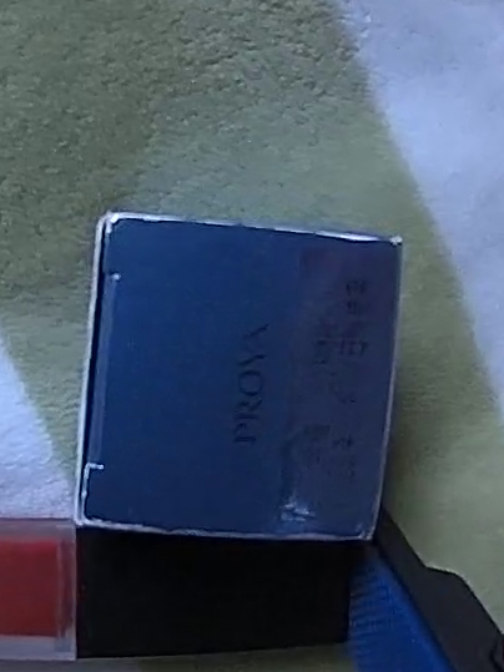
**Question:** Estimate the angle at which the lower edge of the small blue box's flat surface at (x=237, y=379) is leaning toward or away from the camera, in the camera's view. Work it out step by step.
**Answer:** Normal (right, down, forward): (0.17, 0.00, -0.99)
Result: away from the camera by 3°

